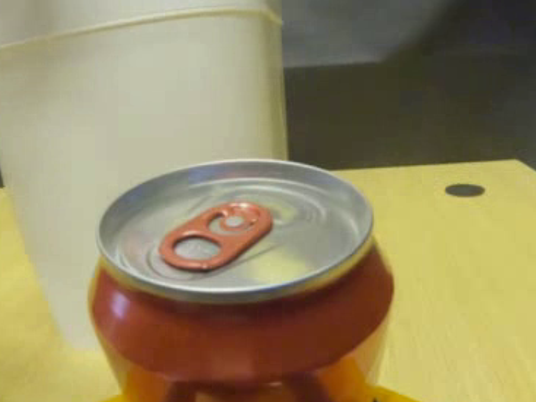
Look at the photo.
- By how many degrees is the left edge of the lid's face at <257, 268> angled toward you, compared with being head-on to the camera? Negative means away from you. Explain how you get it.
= Normal (right, down, forward): (-0.04, -0.83, -0.56)
Result: -4
